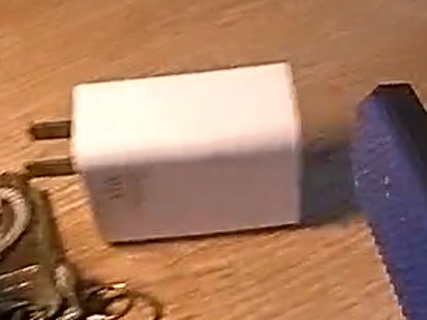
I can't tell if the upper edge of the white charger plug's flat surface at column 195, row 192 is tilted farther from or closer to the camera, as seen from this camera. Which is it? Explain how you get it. Normal (right, down, forward): [0.07, 0.80, -0.60]
Result: closer to the camera
